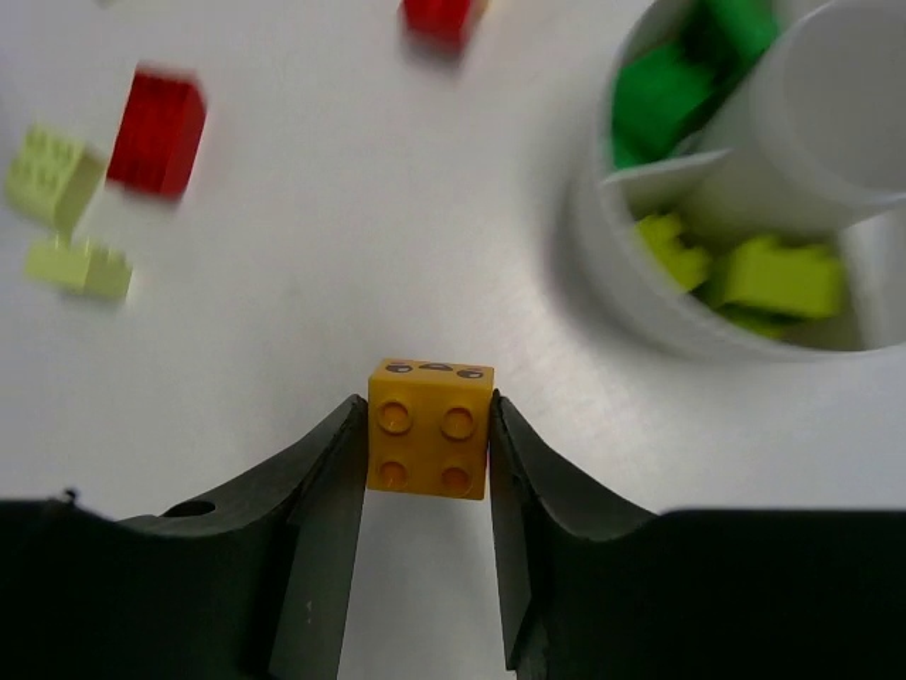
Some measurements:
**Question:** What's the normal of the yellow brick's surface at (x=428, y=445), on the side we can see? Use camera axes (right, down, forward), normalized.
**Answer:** [-0.07, 0.16, -0.98]

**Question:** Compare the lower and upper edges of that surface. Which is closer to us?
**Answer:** Upper

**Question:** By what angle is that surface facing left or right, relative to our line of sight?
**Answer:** Left by 7 degrees

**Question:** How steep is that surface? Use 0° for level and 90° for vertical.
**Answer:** 15 degrees

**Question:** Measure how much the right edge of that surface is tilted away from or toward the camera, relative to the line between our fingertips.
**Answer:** Toward by 4 degrees

